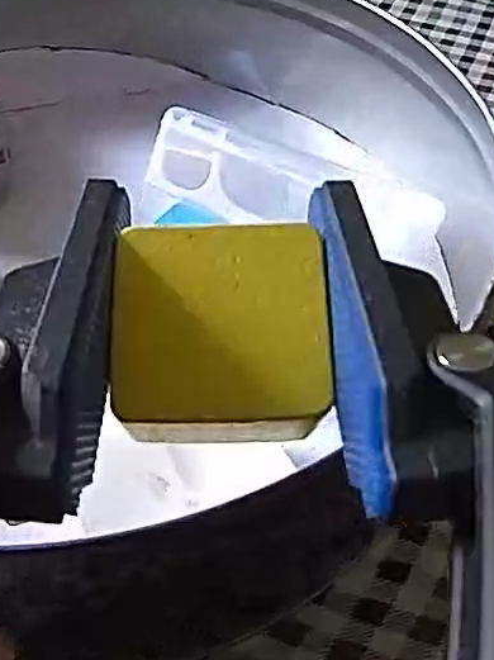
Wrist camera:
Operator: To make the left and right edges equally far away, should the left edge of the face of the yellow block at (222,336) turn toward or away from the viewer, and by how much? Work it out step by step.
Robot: Normal (right, down, forward): x=0.01, y=-0.25, z=-0.97
Result: Turn it toward the viewer by 1°
